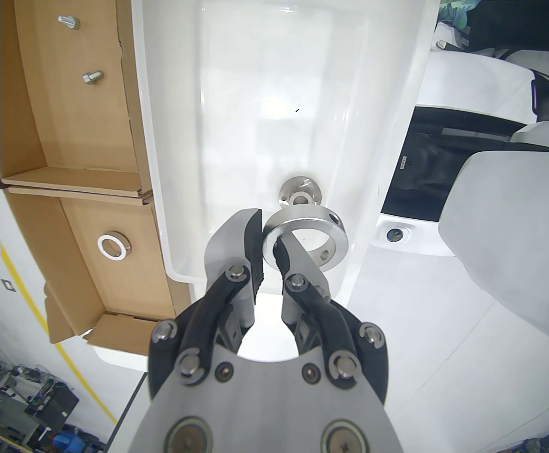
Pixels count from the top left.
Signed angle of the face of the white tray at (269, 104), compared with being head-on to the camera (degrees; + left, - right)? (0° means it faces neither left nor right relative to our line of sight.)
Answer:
4
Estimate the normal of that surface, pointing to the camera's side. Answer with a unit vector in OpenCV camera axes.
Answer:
(-0.05, 0.44, -0.90)
